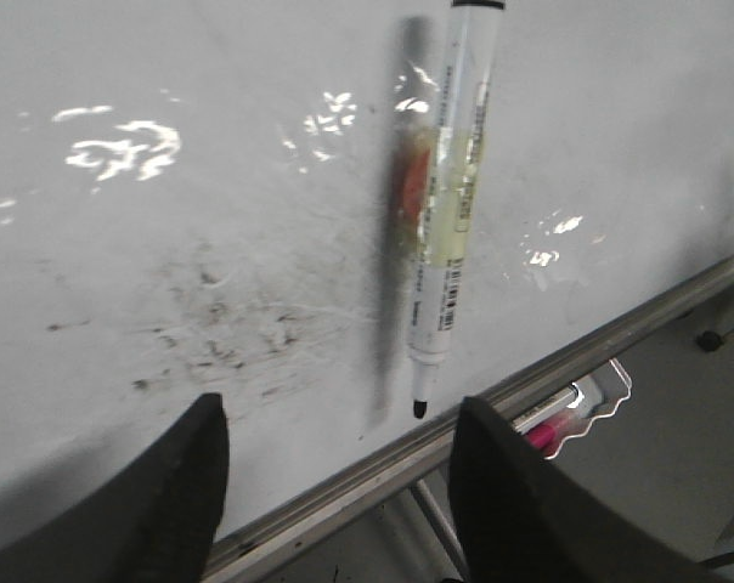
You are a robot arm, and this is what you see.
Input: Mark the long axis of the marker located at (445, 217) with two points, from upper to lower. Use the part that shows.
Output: (476, 0) and (418, 418)
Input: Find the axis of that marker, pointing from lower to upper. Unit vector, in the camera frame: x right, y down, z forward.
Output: x=0.10, y=-0.96, z=-0.28
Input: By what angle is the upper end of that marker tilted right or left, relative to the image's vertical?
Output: 8 deg right
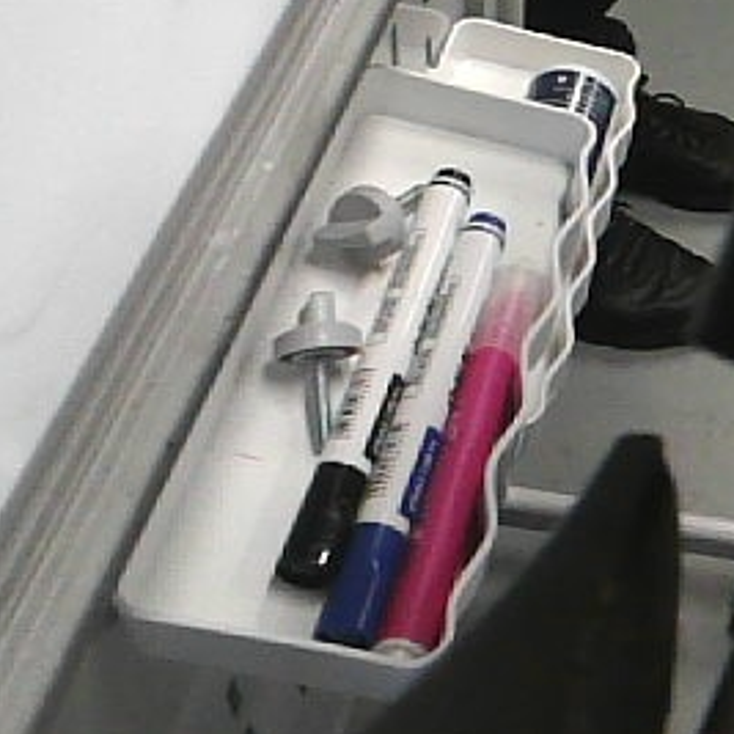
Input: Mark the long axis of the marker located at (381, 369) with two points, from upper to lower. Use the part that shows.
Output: (457, 170) and (297, 585)
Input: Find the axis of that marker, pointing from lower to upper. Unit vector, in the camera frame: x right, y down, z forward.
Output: x=0.29, y=-0.81, z=0.50
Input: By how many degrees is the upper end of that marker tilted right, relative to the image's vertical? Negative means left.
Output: 21
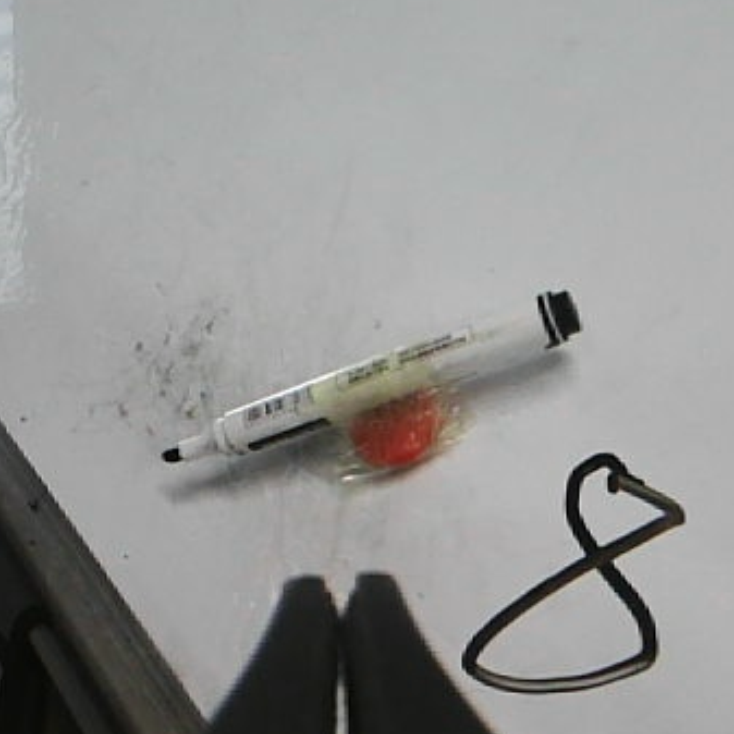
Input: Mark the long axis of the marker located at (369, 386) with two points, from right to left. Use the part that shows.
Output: (577, 315) and (162, 456)
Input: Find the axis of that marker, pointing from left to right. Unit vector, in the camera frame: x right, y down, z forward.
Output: x=0.92, y=-0.32, z=-0.24
